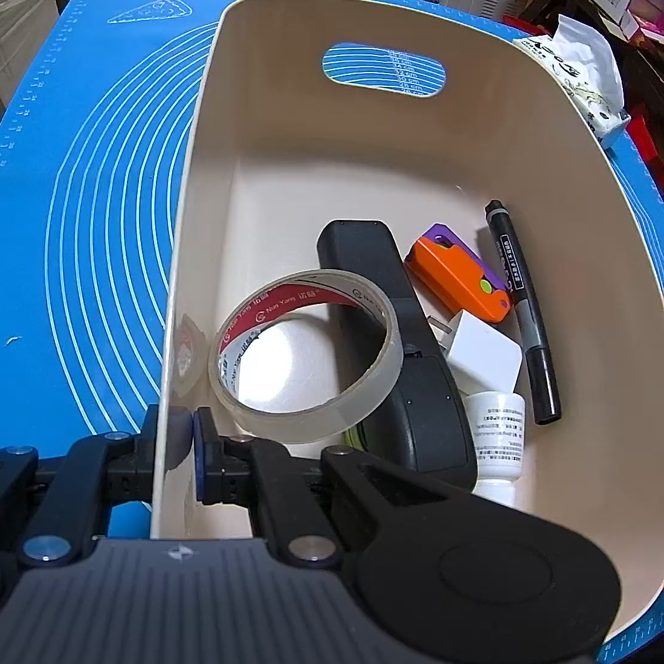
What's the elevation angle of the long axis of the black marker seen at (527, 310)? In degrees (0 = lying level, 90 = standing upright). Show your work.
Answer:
Ends: lower (550, 423); upper (491, 201)
Axis, upper to lower (right, down, forward): [0.05, 0.89, -0.45]
Up: [0.22, -0.38, -0.90]
Result: 4 degrees
